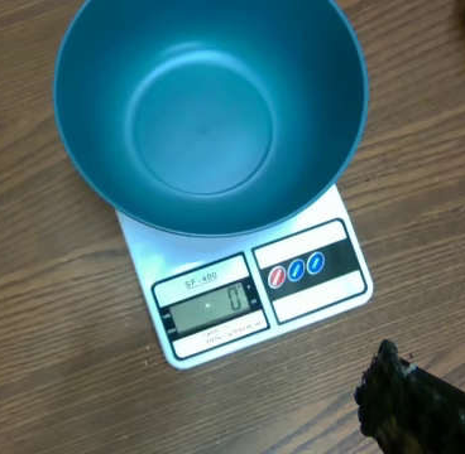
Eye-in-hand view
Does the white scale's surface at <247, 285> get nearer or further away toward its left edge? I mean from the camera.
Nearer
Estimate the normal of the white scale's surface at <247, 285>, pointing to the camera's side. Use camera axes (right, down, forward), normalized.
x=0.15, y=-0.07, z=-0.99
